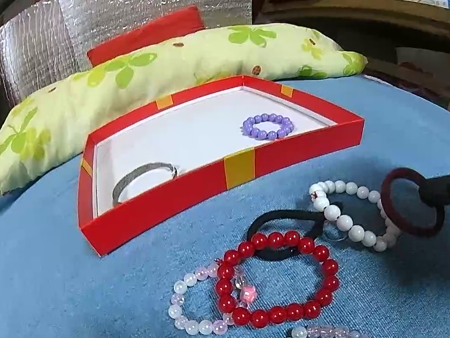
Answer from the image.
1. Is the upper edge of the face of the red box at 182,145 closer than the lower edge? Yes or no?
No
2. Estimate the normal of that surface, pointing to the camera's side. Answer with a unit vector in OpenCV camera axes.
[-0.18, -0.83, -0.53]
